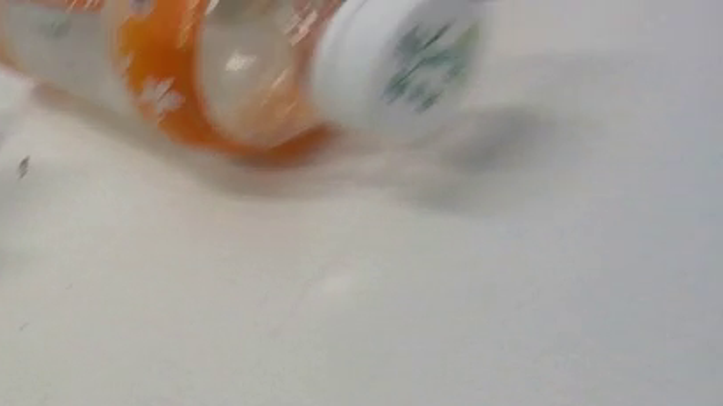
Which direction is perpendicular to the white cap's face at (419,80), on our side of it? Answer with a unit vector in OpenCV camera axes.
x=0.66, y=0.40, z=-0.64
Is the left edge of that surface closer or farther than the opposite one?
Closer
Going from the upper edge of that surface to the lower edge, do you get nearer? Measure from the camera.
No
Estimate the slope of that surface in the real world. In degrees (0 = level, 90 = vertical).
87 degrees
